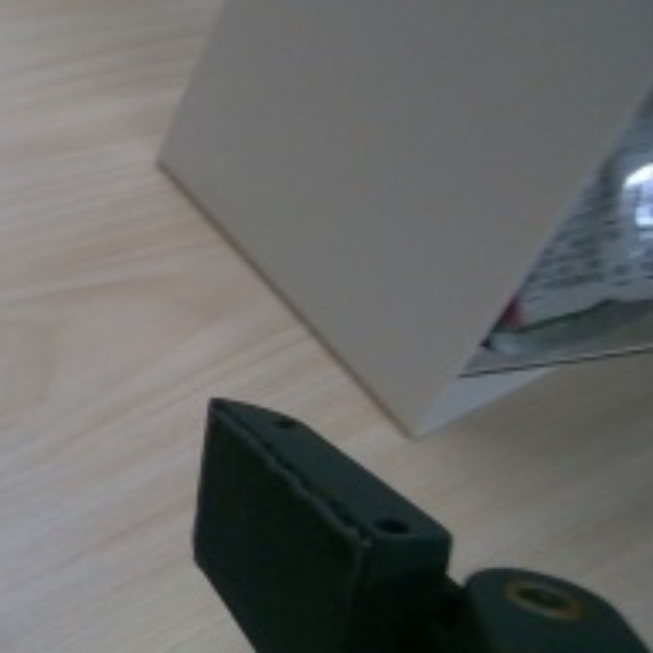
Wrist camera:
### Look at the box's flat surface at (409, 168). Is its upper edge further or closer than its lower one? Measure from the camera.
closer

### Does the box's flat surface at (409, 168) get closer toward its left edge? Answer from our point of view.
no

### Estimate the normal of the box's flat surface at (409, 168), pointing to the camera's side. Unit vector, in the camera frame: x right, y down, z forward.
x=-0.63, y=0.24, z=-0.74

